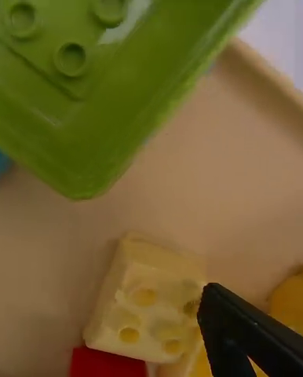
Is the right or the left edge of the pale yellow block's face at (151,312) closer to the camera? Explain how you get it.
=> Normal (right, down, forward): [0.17, 0.31, -0.94]
Result: Left.
